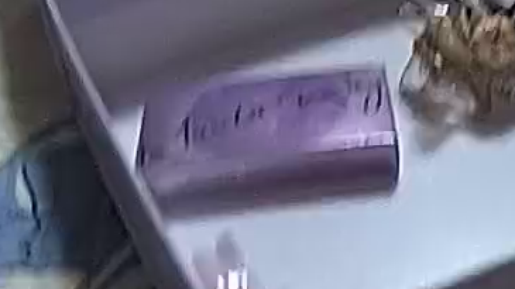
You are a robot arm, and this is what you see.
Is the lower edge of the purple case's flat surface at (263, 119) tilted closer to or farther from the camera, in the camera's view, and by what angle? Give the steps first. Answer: Normal (right, down, forward): (-0.15, -0.76, -0.64)
Result: Closer to the camera by 52 degrees.
